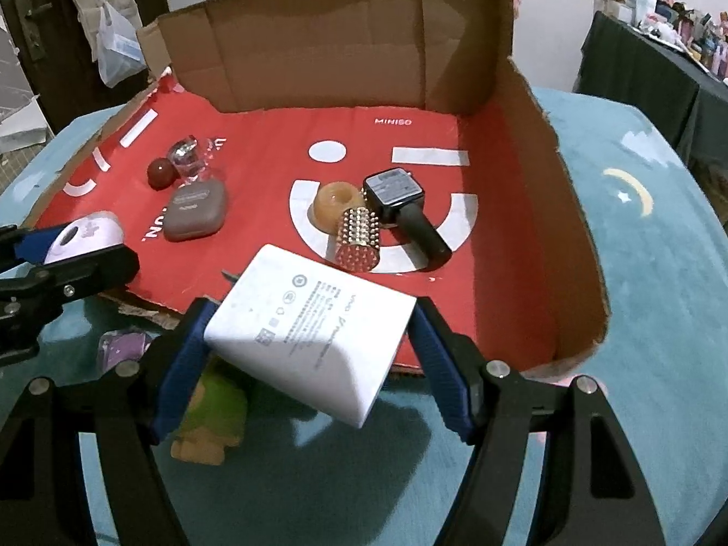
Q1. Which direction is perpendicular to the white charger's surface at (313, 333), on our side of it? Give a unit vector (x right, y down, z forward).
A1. x=0.00, y=-0.50, z=-0.86

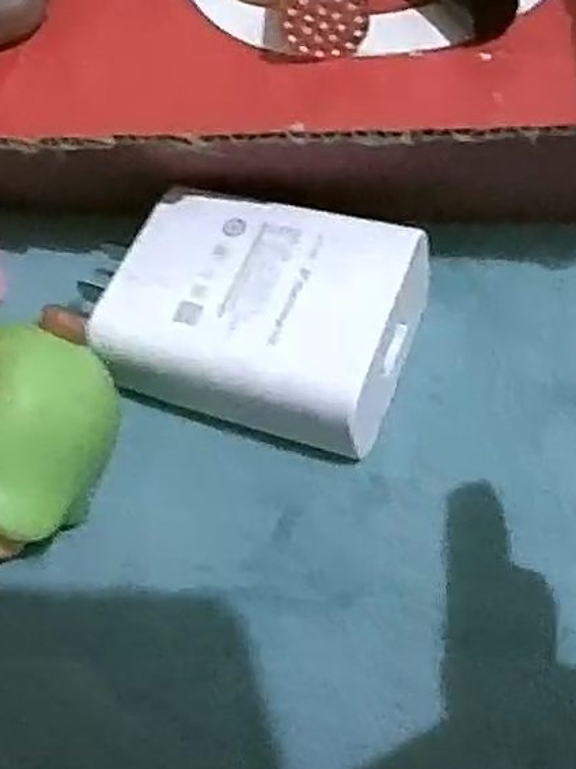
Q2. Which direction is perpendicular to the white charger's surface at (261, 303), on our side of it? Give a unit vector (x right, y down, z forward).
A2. x=-0.19, y=-0.47, z=-0.86

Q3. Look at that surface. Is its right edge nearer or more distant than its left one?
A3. nearer

